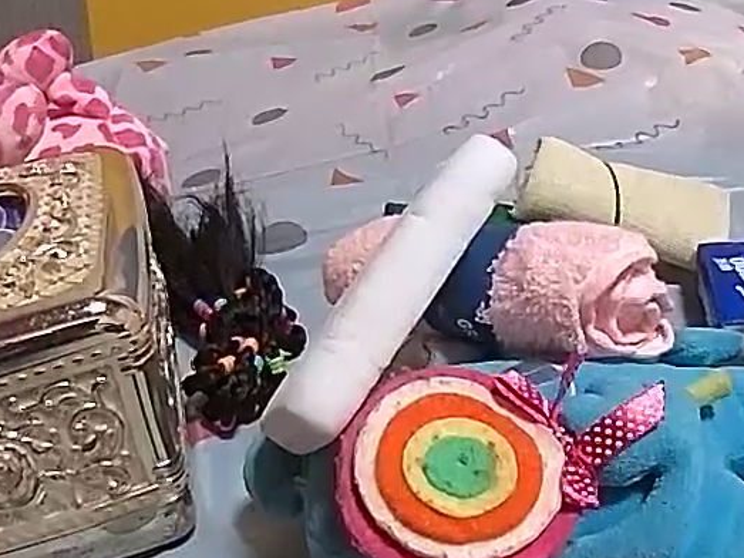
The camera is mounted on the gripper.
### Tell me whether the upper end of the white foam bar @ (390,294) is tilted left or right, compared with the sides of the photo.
right

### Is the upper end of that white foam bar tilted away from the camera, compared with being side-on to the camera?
yes

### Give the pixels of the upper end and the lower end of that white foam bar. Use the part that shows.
(500,143) and (285,450)

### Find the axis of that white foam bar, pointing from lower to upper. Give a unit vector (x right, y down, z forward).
[0.54, -0.76, 0.36]

